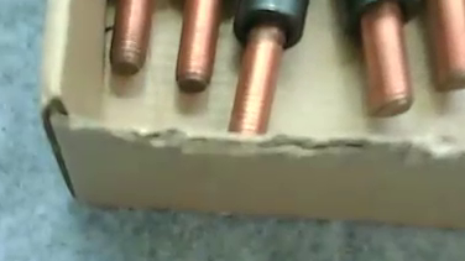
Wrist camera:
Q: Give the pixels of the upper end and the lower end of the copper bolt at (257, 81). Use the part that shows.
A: (269, 24) and (246, 133)
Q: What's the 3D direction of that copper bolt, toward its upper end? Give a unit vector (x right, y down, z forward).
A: [0.18, -0.94, 0.28]
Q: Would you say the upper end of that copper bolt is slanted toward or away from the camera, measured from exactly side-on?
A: away from the camera
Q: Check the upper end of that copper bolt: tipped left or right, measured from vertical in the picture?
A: right
